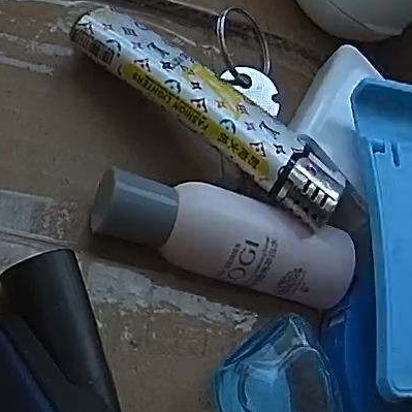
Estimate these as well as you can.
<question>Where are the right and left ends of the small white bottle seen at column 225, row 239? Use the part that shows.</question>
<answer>column 350, row 284 and column 95, row 196</answer>
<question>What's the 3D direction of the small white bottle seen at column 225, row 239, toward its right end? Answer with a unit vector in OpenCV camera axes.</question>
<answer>(0.89, 0.29, 0.36)</answer>
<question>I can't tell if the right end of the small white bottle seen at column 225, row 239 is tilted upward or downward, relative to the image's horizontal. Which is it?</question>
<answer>Down</answer>
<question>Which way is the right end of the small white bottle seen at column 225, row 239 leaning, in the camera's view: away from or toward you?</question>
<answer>Away</answer>
